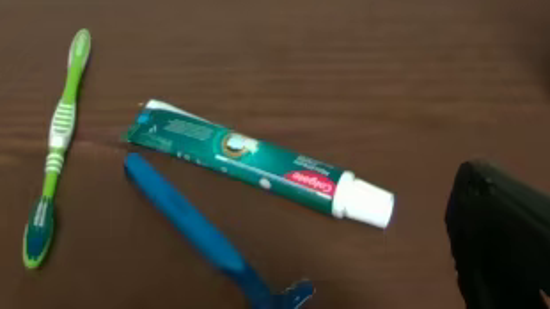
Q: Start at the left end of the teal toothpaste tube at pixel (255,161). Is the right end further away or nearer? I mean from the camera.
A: Nearer
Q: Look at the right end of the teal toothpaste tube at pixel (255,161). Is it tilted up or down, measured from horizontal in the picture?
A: Down
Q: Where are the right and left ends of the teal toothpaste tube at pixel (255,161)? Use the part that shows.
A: (391,212) and (133,115)
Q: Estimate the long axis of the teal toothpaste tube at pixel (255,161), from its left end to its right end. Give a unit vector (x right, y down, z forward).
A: (0.90, 0.30, -0.31)
